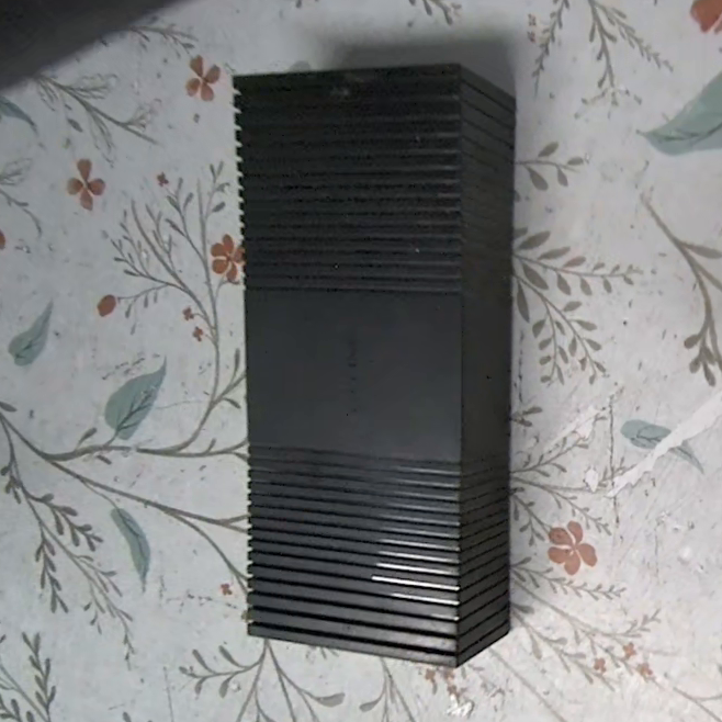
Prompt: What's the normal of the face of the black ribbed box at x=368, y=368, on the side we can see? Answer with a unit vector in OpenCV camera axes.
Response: [-0.61, 0.02, -0.80]

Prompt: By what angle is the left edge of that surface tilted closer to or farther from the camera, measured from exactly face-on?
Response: 37° farther from the camera

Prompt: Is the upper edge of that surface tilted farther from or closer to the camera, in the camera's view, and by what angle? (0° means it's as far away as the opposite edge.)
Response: 2° closer to the camera

